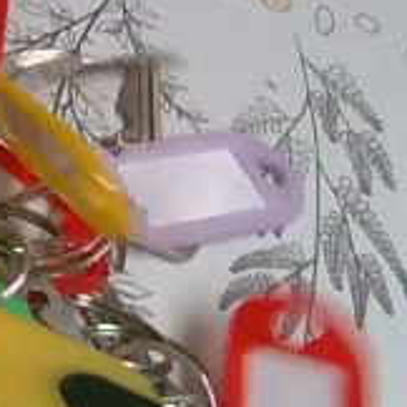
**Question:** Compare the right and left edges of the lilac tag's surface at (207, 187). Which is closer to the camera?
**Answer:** The left edge

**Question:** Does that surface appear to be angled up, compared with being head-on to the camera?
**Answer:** Yes

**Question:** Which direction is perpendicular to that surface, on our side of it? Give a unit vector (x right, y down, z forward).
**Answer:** (0.41, -0.55, -0.73)

